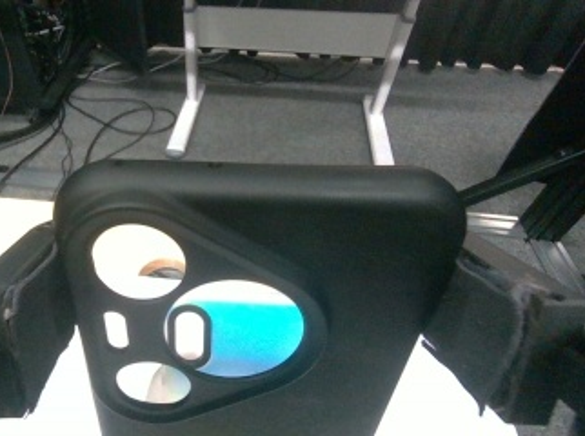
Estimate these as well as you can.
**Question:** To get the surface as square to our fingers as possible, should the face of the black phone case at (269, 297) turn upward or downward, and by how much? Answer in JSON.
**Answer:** {"turn": "up", "degrees": 7}

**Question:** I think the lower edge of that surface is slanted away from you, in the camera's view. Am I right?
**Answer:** yes

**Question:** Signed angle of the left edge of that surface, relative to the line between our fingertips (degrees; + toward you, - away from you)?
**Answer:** -3

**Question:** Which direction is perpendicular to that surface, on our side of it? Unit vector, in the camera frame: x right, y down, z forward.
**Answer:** (0.16, 0.42, -0.89)

